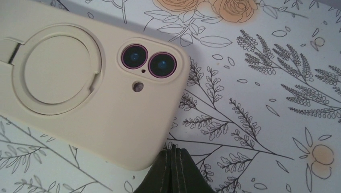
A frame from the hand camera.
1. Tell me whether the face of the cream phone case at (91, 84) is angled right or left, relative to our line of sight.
Left
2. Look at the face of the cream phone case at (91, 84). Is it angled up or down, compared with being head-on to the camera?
Up
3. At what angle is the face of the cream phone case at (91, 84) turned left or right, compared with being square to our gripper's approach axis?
3° left
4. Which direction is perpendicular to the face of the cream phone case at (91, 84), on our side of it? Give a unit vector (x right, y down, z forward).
x=-0.08, y=-0.20, z=-0.98
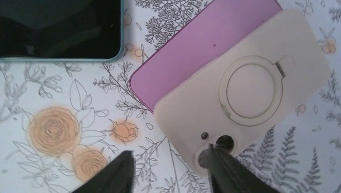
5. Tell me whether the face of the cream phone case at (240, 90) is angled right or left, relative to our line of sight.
Right
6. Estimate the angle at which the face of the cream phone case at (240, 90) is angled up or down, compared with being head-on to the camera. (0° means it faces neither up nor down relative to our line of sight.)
1° down
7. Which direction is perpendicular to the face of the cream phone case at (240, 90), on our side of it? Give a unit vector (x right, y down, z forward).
x=0.13, y=0.04, z=-0.99
